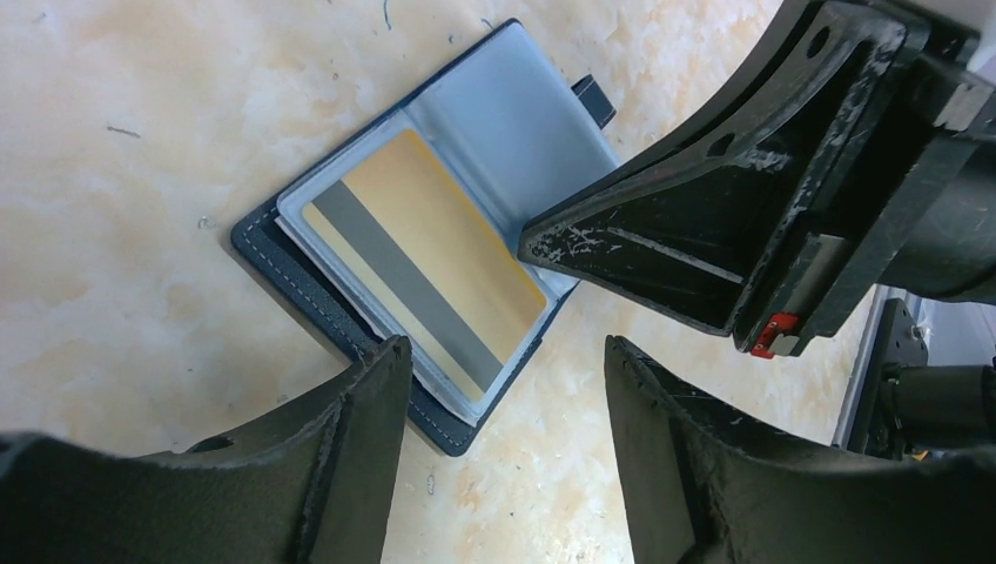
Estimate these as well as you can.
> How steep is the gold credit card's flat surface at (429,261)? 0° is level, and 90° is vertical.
1 deg
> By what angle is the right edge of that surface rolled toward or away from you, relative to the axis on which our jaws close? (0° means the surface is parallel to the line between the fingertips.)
37 deg away
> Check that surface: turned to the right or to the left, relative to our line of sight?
right
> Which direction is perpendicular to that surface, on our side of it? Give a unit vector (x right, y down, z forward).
(0.59, -0.16, -0.79)
